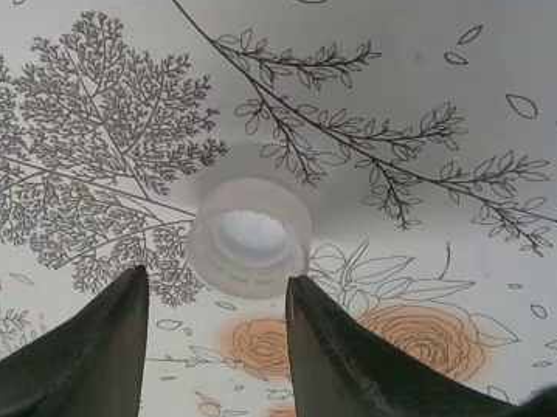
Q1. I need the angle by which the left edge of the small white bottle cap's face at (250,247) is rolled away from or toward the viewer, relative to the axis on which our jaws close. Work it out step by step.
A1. Normal (right, down, forward): [-0.13, 0.53, -0.84]
Line between the fingertips: [1.00, 0.00, 0.09]
Result: 12° away

